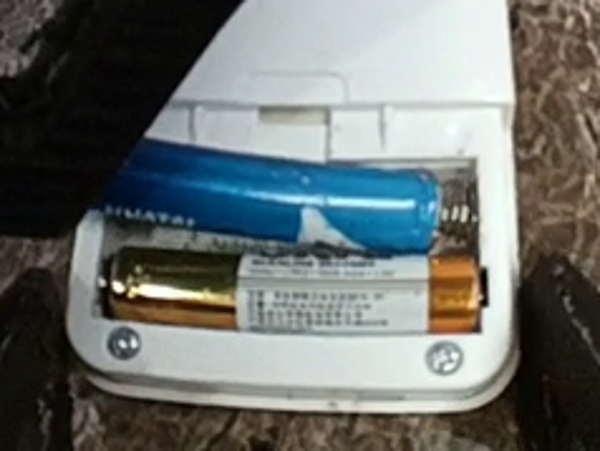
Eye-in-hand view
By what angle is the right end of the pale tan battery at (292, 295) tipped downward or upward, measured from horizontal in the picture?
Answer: Down by 1 degree
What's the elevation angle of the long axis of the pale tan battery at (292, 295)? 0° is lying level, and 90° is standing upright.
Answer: 0 degrees
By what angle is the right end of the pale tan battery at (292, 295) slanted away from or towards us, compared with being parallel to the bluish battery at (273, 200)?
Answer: Towards by 4 degrees
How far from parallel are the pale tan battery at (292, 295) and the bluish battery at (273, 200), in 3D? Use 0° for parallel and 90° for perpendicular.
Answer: 8 degrees
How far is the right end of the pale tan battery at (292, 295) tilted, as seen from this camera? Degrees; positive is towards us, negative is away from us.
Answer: 7
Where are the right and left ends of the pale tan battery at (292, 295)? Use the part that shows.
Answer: (482, 293) and (101, 283)
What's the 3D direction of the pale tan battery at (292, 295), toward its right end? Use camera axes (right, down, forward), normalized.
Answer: (0.99, 0.02, -0.11)
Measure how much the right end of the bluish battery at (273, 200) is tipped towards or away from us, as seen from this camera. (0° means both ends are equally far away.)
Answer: Towards by 5 degrees
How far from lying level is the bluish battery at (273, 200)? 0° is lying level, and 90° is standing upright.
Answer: 5 degrees
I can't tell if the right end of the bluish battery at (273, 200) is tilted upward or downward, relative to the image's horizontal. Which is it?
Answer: Down
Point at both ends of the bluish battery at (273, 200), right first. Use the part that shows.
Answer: (439, 221) and (107, 171)
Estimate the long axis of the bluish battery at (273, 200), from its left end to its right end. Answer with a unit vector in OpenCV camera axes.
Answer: (0.99, 0.15, -0.05)
